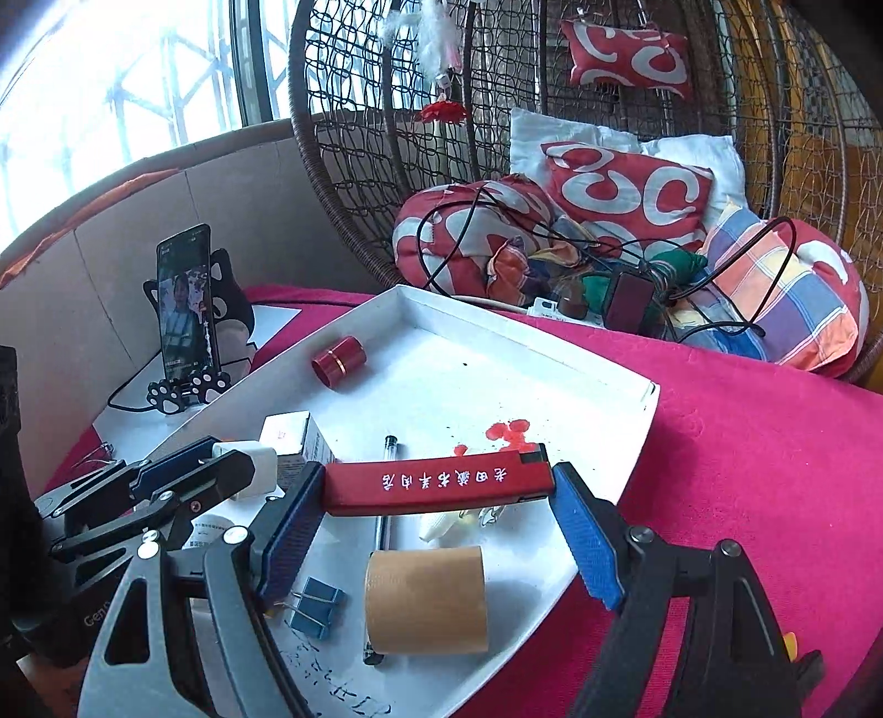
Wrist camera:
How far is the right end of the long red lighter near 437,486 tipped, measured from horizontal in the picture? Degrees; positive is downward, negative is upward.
-4

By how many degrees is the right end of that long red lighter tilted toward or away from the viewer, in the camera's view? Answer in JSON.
{"direction": "none", "degrees": 0}

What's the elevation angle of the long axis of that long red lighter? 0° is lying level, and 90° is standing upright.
4 deg.

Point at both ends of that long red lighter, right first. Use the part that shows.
552,473 and 321,490

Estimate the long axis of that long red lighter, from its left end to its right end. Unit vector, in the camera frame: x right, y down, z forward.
x=1.00, y=-0.07, z=0.04

